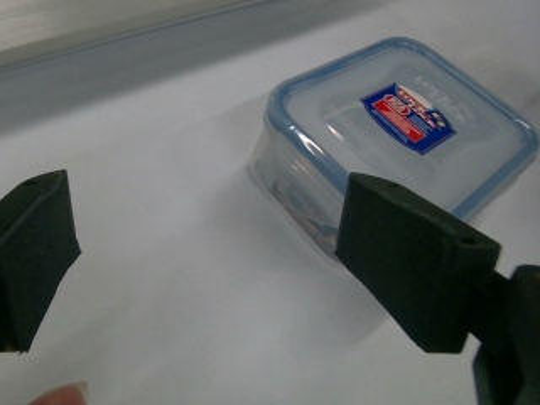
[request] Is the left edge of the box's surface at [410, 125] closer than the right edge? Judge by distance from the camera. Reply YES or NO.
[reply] YES
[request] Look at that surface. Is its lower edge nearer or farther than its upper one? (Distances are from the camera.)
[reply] Nearer.
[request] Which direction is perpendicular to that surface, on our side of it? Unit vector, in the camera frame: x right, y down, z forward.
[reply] [0.36, -0.51, -0.78]
